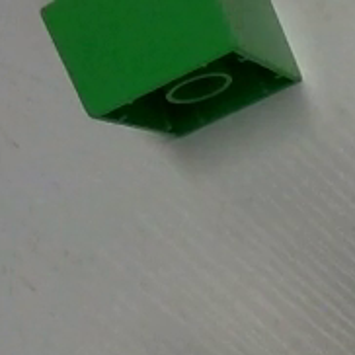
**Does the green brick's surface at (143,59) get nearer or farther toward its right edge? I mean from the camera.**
Nearer.

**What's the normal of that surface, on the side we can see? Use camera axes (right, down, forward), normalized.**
[-0.48, -0.02, -0.88]

